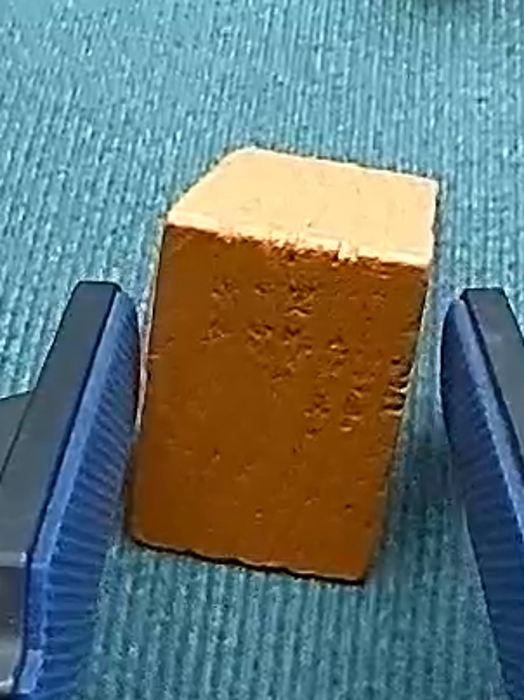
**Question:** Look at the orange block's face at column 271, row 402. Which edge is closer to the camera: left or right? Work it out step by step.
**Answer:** Normal (right, down, forward): [-0.16, 0.36, -0.92]
Result: the right edge

